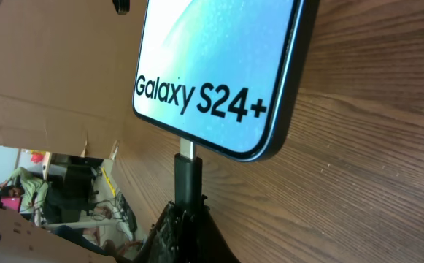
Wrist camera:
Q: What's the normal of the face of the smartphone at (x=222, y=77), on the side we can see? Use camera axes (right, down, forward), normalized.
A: x=-0.69, y=-0.06, z=-0.72
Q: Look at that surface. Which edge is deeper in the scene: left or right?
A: Left.
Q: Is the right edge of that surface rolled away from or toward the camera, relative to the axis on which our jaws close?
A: Toward.
